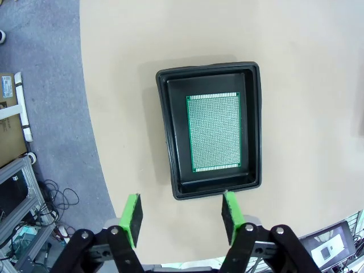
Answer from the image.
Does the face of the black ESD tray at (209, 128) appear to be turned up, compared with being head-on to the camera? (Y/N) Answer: N
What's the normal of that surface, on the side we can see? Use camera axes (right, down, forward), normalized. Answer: x=0.04, y=0.28, z=-0.96
